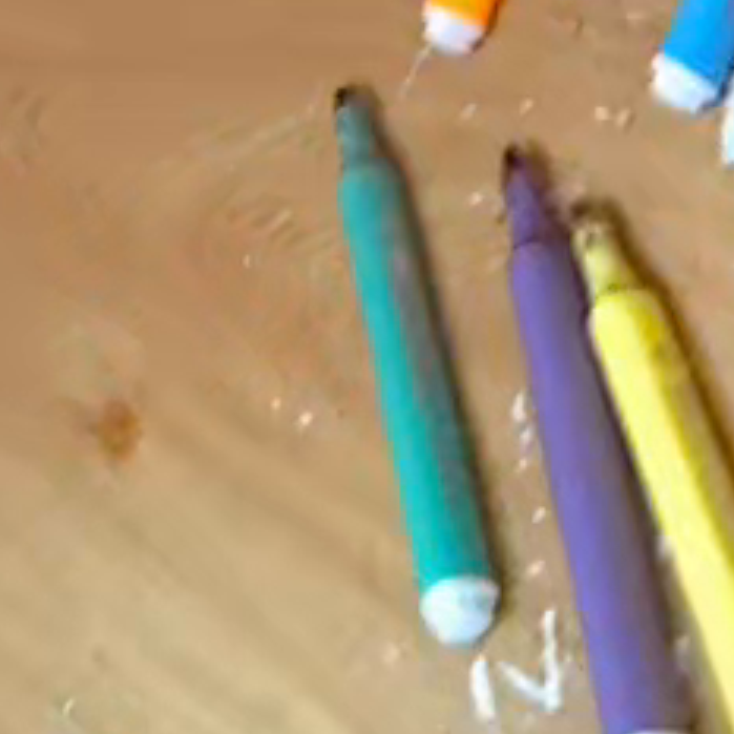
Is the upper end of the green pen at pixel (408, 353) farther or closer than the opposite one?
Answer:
Farther.
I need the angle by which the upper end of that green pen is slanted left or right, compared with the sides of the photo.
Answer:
Left by 12°.
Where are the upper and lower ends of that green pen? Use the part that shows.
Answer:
(349, 87) and (471, 644)
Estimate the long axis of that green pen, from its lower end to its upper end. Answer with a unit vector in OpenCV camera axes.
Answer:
(-0.19, -0.83, 0.52)
